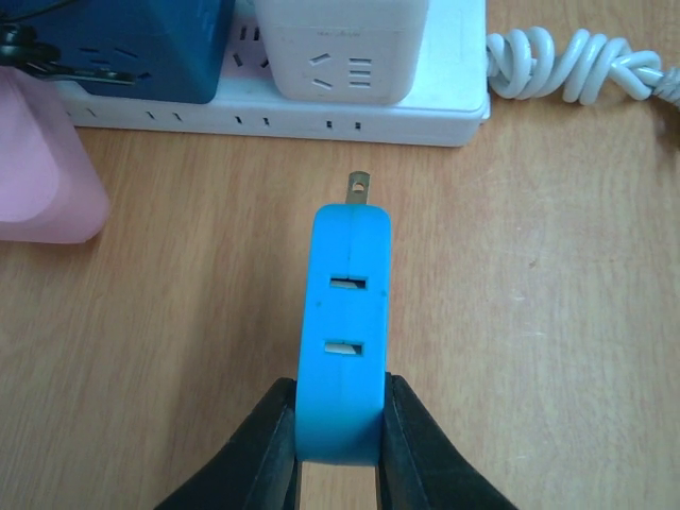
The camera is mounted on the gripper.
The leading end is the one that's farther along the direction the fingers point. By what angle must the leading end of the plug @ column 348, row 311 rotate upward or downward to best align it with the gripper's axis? Turn it down by 47 deg
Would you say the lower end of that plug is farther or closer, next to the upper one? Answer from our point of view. Closer
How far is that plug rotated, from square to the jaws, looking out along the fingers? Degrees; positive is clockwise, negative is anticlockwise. 6
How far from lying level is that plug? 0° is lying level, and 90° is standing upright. 3 deg
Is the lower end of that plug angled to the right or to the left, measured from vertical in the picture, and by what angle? Left by 5 deg
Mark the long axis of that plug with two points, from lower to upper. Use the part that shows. column 335, row 464 and column 359, row 172
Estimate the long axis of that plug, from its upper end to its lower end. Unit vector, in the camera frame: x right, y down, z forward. x=-0.08, y=0.96, z=-0.28
